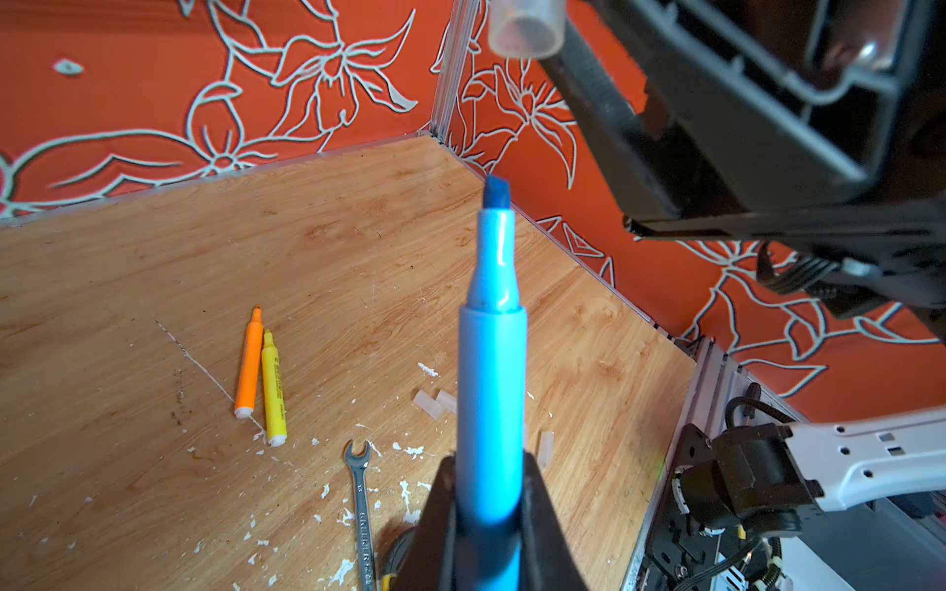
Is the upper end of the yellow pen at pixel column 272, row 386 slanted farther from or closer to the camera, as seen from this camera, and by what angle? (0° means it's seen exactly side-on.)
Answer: 27° farther from the camera
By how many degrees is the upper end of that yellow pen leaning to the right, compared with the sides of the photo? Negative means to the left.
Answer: -5
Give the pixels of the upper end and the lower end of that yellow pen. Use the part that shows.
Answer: column 267, row 330 and column 277, row 446
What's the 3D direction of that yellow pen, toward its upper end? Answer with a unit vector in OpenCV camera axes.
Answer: x=-0.39, y=-0.78, z=0.49
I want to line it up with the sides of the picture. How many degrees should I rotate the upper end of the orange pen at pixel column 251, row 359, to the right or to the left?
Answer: turn it 8° to the left
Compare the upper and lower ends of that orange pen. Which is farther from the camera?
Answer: the upper end
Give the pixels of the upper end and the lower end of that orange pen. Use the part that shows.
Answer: column 258, row 305 and column 243, row 418
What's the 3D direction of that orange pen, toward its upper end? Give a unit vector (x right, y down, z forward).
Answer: x=-0.26, y=-0.79, z=0.56
